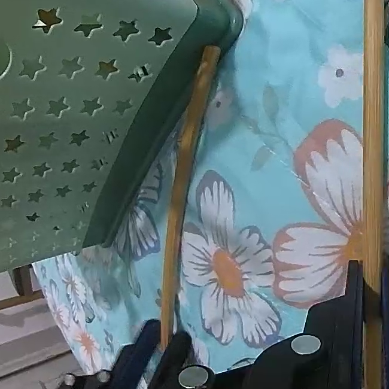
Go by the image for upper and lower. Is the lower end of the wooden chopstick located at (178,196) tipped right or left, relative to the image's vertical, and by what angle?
left by 9°
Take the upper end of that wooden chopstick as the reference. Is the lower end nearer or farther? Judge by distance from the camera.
farther
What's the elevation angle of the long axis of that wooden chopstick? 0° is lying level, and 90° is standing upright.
0°
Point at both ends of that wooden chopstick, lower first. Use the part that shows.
(167,350) and (213,45)
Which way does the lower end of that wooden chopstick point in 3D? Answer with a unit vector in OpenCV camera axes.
(-0.17, 0.91, 0.37)
